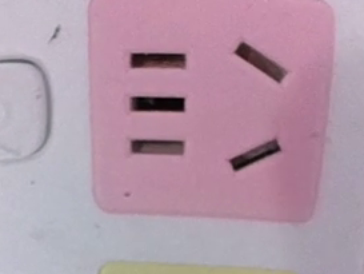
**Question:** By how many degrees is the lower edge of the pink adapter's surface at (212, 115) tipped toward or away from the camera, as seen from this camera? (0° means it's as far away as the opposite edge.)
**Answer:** Away by 7°

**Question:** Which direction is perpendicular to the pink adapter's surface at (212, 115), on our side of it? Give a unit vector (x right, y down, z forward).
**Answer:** [-0.04, 0.16, -0.99]

